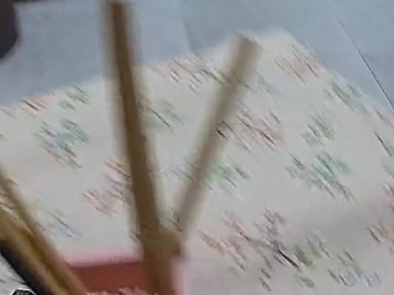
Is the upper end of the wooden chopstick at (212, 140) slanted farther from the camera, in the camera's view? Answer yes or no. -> no
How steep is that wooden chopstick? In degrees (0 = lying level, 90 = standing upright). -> 50 degrees
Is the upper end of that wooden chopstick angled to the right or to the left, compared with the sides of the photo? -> to the right
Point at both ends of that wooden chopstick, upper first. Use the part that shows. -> (251, 39) and (174, 242)
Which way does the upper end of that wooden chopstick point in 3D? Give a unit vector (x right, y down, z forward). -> (0.34, -0.91, -0.22)
